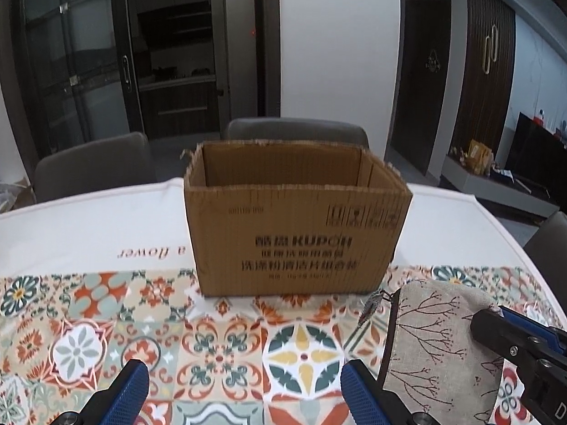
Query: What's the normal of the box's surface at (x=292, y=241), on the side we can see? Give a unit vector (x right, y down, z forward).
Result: (0.10, 0.53, -0.84)
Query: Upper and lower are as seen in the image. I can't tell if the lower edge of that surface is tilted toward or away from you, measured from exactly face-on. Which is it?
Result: away
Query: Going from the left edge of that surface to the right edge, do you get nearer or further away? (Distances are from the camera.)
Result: further away
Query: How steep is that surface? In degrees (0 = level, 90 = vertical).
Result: 90 deg
